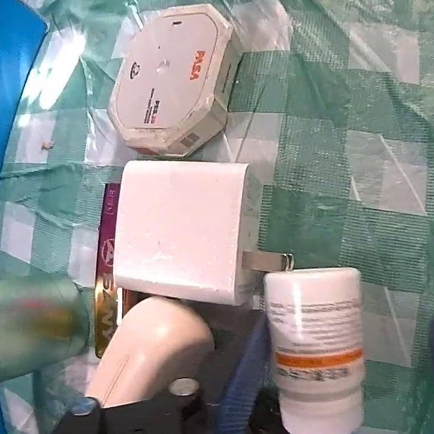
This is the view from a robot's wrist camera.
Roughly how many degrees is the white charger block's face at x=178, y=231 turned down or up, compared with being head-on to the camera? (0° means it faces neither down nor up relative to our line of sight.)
up by 4°
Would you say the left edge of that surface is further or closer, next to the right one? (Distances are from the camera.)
further
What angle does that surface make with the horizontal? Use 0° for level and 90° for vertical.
1°
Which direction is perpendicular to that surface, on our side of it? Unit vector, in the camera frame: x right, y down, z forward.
(-0.35, -0.09, -0.93)
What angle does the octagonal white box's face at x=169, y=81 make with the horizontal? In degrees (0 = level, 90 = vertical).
2°
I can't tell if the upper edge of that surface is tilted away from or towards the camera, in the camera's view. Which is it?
away
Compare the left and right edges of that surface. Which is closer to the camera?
right
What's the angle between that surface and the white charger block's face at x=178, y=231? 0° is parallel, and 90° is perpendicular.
1°
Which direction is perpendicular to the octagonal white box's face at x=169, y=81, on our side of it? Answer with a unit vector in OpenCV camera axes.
(-0.34, -0.09, -0.94)
